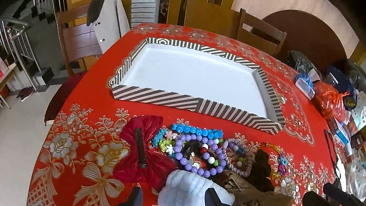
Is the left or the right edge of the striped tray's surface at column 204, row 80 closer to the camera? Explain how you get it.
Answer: Normal (right, down, forward): [0.17, -0.68, -0.72]
Result: Left
